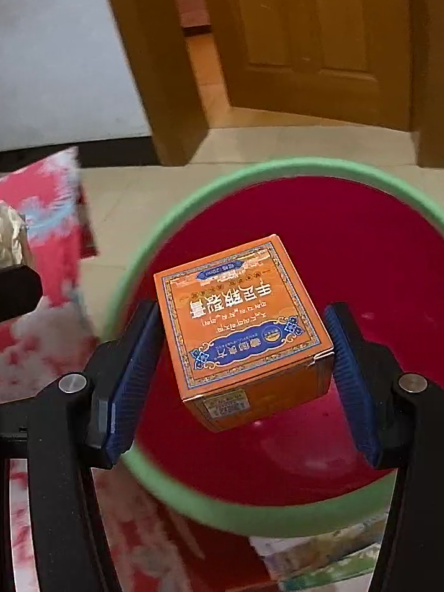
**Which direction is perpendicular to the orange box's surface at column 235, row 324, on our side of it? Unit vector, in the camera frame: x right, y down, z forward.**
[-0.18, -0.53, -0.83]

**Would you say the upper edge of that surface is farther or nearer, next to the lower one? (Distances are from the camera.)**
Farther.

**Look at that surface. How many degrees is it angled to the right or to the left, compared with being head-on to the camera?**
10° left.

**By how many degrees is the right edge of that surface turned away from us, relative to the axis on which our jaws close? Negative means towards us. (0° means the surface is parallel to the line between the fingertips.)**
-8

